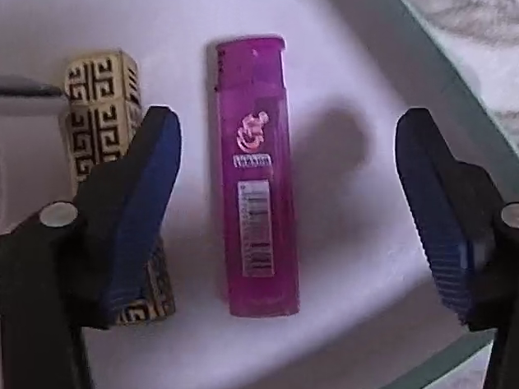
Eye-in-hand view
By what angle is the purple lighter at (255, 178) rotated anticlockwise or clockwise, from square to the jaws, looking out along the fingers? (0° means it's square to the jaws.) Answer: anticlockwise by 4°
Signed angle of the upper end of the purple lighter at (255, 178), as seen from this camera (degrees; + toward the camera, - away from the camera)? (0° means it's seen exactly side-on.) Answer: -5
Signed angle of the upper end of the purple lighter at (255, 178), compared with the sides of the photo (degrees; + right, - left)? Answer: -3
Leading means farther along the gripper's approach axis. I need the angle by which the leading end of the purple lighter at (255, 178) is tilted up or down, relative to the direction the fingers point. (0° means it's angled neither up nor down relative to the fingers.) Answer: up by 48°
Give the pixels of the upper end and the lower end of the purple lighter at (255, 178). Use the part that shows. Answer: (250, 37) and (263, 317)
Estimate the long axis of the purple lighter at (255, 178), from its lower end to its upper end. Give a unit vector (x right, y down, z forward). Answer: [-0.04, -1.00, 0.05]
